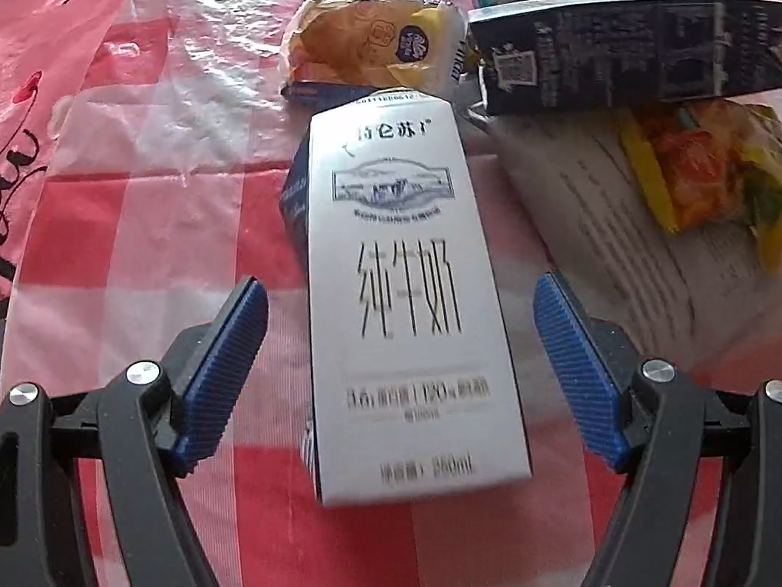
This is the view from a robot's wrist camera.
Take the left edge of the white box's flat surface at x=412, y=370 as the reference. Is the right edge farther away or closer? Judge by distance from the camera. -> farther away
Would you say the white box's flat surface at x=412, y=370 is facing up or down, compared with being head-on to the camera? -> up
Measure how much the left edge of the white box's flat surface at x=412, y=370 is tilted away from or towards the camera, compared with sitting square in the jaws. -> 6° towards
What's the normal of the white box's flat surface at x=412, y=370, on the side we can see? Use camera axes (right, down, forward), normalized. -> [0.10, -0.32, -0.94]
